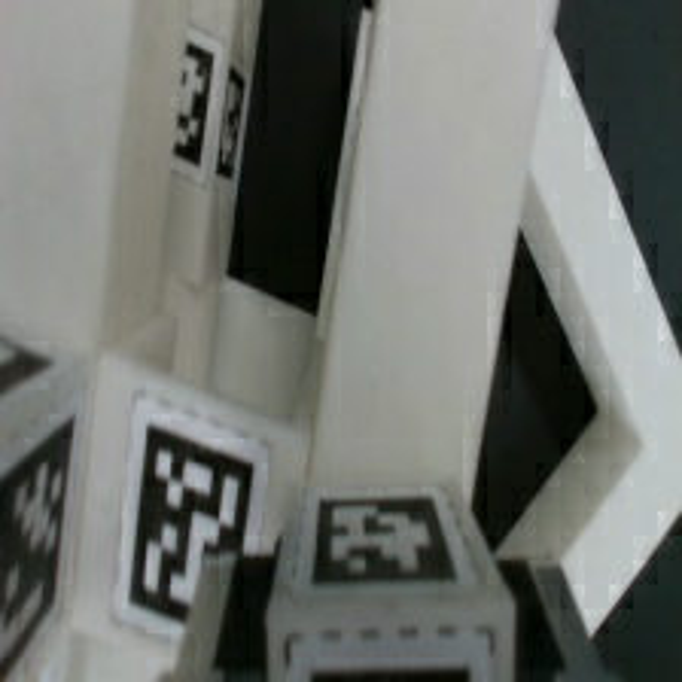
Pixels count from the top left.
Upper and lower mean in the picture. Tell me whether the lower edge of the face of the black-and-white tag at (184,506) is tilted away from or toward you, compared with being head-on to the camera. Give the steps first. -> Normal (right, down, forward): x=0.06, y=0.10, z=-0.99
Result: away from me
